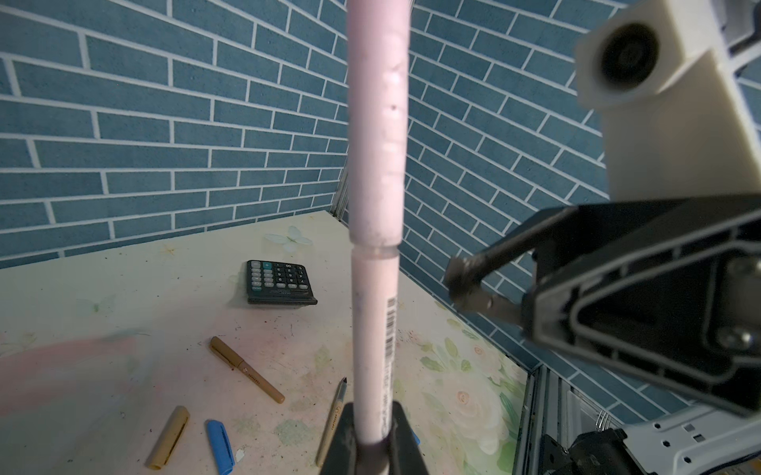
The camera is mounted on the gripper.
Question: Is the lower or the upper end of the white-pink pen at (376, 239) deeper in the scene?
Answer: the lower end

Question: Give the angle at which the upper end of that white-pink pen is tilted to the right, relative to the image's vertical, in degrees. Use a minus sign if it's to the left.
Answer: 1

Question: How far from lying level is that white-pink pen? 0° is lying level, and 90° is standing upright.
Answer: 63 degrees

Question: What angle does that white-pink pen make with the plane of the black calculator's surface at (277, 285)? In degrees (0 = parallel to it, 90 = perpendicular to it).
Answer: 68 degrees

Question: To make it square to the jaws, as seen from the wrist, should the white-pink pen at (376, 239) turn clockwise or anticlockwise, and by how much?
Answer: turn it anticlockwise by 1 degree

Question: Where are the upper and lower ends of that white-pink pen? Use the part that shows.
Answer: (381, 0) and (371, 456)

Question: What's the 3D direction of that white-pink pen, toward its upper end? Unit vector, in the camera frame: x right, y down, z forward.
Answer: x=0.02, y=-0.98, z=-0.20

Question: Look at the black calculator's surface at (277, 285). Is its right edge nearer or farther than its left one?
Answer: farther

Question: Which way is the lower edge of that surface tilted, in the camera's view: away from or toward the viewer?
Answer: toward the viewer

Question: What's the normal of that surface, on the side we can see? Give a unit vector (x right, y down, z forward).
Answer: x=0.35, y=-0.87, z=-0.36

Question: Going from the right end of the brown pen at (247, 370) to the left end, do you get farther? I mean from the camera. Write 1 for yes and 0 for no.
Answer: 1

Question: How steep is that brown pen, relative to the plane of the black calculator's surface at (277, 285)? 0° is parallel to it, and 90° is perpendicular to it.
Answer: 5 degrees

